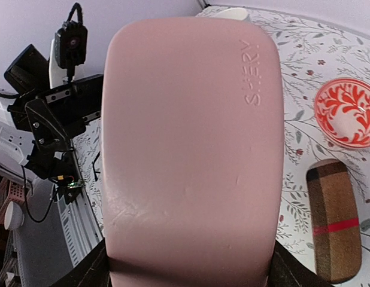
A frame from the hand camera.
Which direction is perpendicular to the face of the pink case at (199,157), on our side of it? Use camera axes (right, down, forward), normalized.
(-0.04, 0.02, -1.00)

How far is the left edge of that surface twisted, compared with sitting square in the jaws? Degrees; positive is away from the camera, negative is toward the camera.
2

